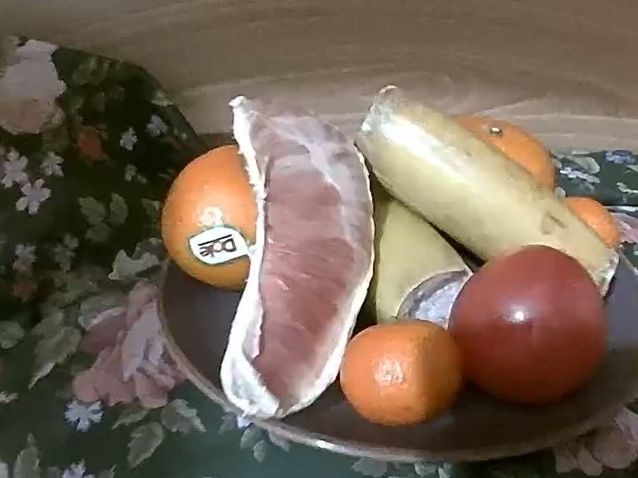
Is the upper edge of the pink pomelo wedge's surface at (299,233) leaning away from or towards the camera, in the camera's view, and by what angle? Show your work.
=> Normal (right, down, forward): (0.41, -0.46, -0.79)
Result: 30 deg away from the camera
